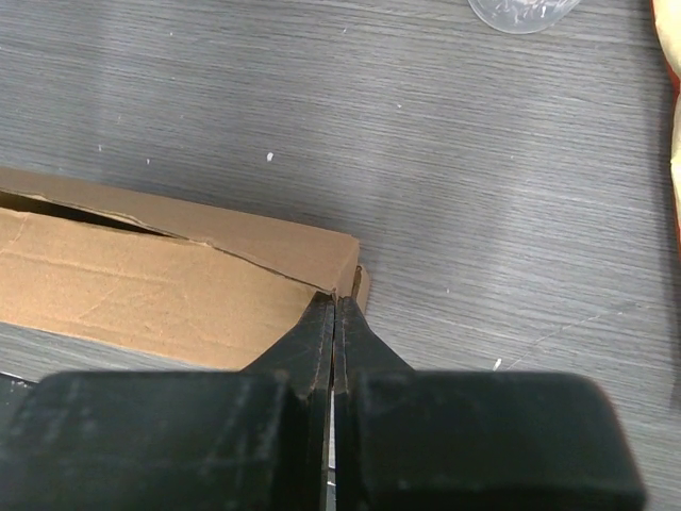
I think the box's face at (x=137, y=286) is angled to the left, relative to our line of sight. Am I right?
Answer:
Yep
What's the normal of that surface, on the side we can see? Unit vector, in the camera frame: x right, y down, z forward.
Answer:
x=-0.12, y=-0.04, z=-0.99
